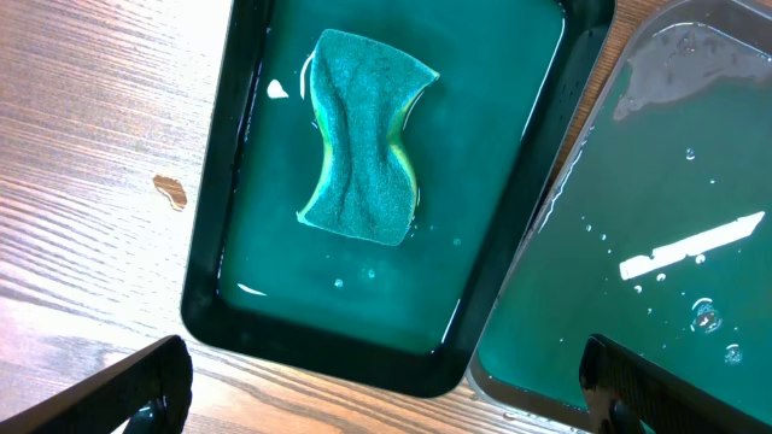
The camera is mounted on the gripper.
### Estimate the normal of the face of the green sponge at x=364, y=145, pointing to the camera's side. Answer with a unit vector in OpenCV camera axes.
[0.03, 0.29, -0.96]

